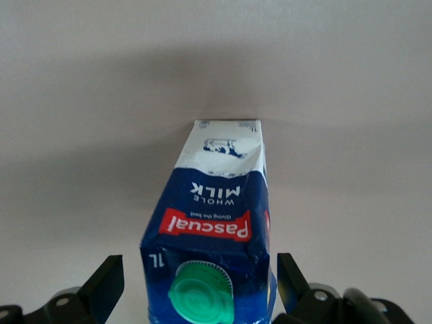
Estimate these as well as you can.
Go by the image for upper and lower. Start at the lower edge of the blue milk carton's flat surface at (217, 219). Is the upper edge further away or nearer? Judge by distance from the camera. further away
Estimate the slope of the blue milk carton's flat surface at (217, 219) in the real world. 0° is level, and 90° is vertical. 87 degrees
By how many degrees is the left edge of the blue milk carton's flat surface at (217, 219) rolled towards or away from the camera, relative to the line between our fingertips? towards the camera by 1 degree
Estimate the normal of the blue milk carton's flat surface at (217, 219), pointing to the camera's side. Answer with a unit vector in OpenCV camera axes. (0.00, -0.87, -0.49)
